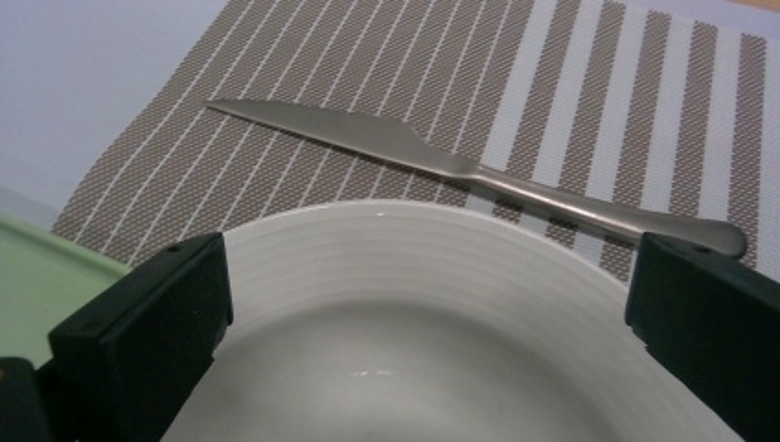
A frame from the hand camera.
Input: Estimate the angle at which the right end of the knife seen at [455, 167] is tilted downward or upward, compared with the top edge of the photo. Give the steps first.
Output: Ends: right [741, 259]; left [209, 88]
Result: Down by 18 degrees
